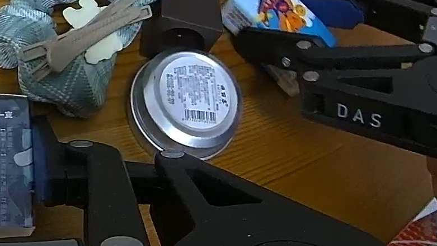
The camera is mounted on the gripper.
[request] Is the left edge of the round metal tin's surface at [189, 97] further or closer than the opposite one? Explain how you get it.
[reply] Normal (right, down, forward): (0.47, -0.38, -0.80)
Result: closer
